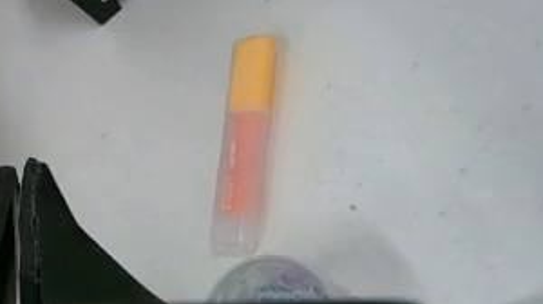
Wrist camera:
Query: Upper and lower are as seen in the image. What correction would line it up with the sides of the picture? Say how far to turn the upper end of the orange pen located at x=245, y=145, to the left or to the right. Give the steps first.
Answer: Ends: upper x=258, y=35; lower x=232, y=256
Result: Turn it 7° to the left.
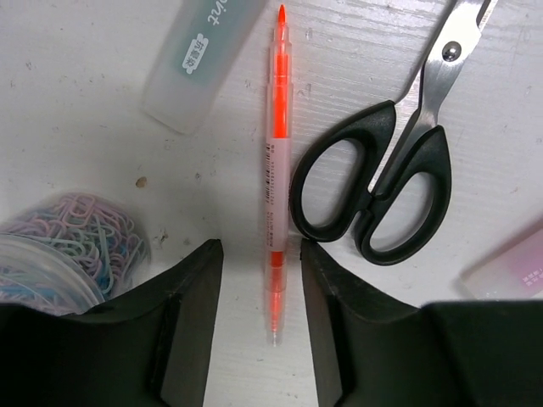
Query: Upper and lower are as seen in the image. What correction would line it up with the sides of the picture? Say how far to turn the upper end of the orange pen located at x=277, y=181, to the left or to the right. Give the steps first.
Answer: Ends: upper x=282, y=5; lower x=274, y=344
Result: Turn it 1° to the left.
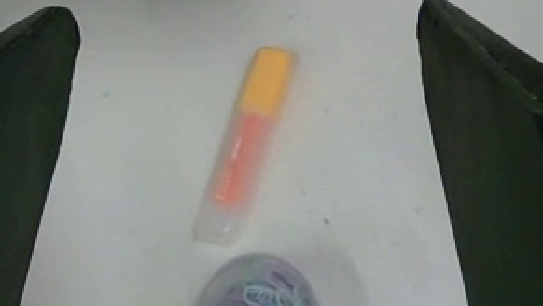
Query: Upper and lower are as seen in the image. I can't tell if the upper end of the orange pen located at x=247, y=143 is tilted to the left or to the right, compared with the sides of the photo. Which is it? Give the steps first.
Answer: Ends: upper x=279, y=48; lower x=212, y=245
Result: To the right.
